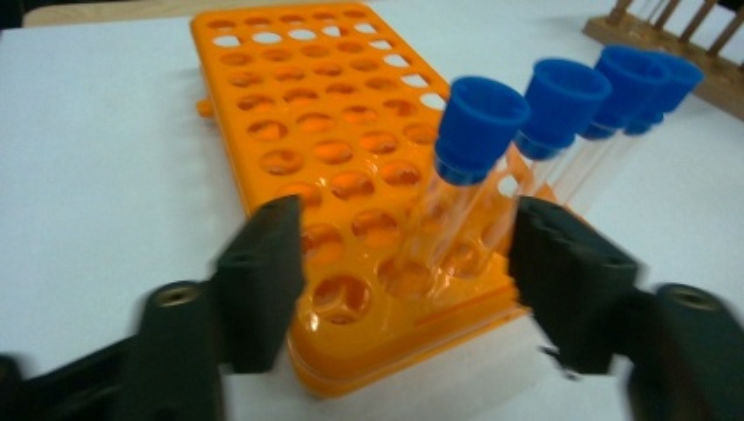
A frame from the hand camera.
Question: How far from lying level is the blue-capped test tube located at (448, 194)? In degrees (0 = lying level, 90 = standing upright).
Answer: 84 degrees

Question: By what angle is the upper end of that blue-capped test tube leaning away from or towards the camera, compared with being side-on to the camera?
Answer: towards the camera by 56 degrees

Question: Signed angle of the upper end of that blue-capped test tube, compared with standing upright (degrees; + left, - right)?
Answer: -2

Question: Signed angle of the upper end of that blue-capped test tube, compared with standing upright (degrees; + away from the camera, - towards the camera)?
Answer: -6

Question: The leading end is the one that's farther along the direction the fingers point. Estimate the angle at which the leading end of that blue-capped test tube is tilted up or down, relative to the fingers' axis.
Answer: down by 52 degrees

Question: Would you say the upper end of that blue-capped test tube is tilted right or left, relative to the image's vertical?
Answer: right

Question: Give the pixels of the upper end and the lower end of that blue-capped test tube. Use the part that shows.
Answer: (497, 82) and (402, 298)

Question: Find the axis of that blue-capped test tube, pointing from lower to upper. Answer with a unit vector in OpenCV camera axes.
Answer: x=0.10, y=-0.56, z=-0.82

